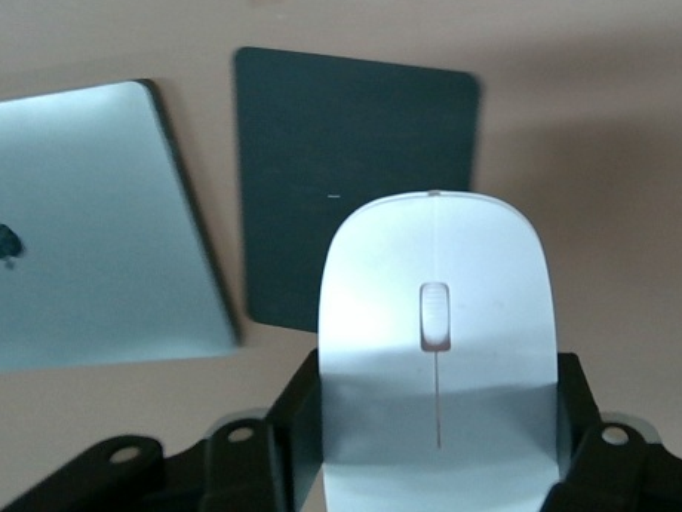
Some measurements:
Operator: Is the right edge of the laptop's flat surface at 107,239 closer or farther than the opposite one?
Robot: Closer.
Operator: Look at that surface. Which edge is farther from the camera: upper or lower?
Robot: Lower.
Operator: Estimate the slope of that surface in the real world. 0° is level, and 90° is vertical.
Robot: 1°.
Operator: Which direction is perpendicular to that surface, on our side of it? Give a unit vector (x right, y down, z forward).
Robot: (-0.32, 0.45, -0.83)
